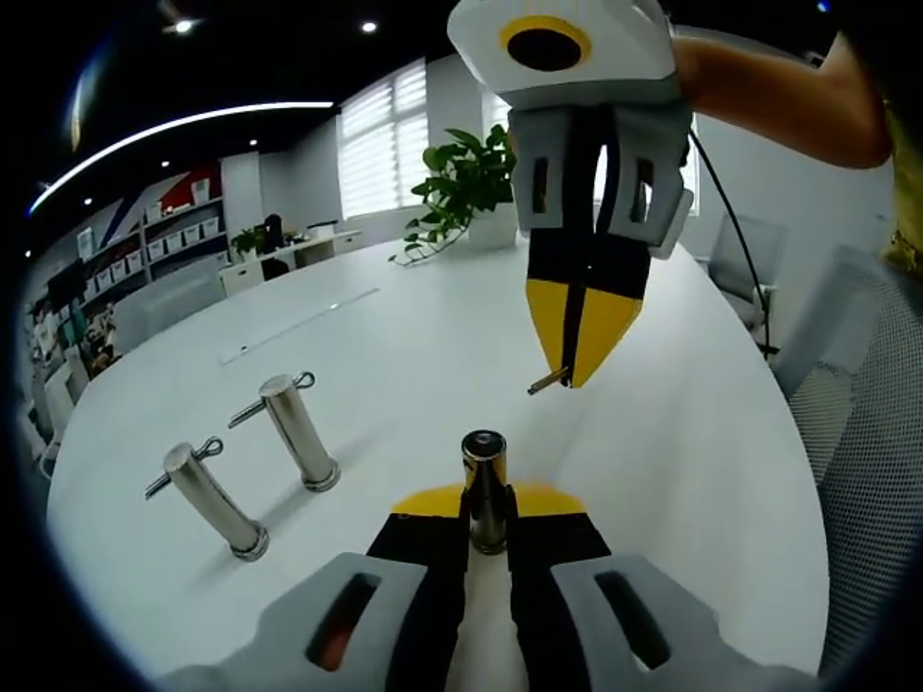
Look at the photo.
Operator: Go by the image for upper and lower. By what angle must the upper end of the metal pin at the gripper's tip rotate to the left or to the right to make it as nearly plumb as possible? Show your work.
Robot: Ends: upper (485, 430); lower (489, 554)
Axis, lower to upper (right, down, forward): (-0.06, -0.91, -0.41)
Up: (-0.09, -0.89, -0.45)
Result: Turn it 2 degrees to the left
